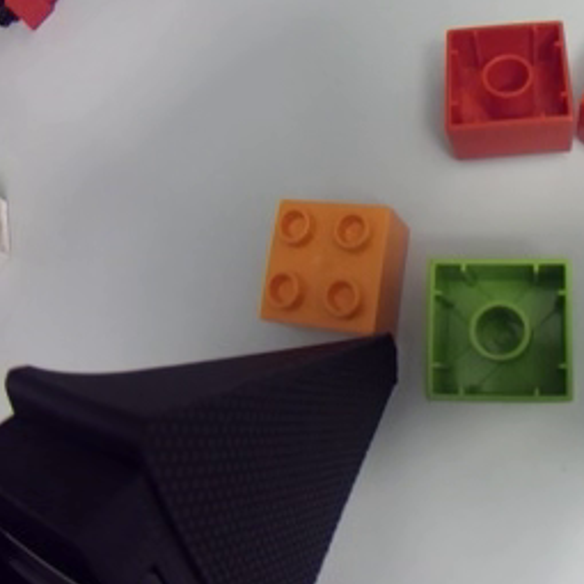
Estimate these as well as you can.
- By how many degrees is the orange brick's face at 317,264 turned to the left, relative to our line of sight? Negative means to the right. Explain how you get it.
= Normal (right, down, forward): (-0.46, -0.16, -0.87)
Result: 25
